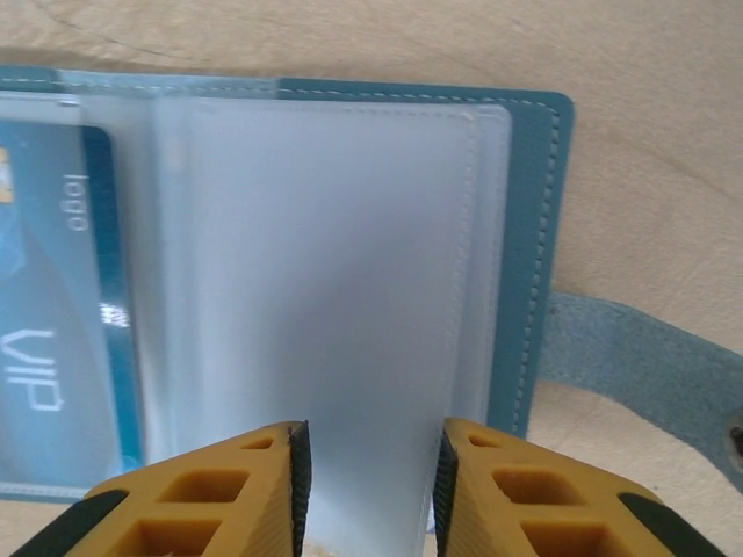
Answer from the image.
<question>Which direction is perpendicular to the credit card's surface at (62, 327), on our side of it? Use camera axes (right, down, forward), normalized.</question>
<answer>[-0.06, 0.26, -0.96]</answer>
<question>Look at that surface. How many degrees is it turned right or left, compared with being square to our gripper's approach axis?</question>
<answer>left by 3°</answer>
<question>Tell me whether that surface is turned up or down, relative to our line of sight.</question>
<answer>down</answer>
